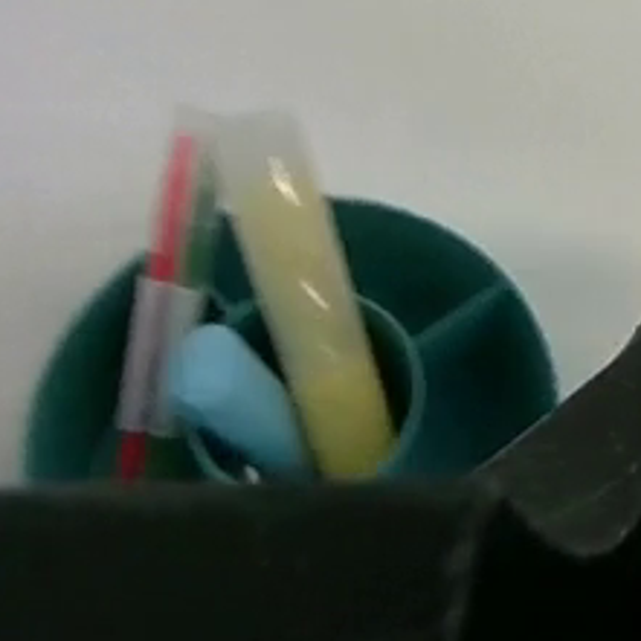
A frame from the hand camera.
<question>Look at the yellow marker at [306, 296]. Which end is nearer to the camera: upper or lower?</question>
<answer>Upper.</answer>
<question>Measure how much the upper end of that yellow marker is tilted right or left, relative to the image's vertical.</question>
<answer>18° left.</answer>
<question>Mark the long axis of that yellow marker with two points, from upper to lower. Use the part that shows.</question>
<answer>[246, 116] and [366, 476]</answer>
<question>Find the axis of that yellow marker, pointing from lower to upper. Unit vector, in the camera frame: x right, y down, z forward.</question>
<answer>[-0.30, -0.89, -0.34]</answer>
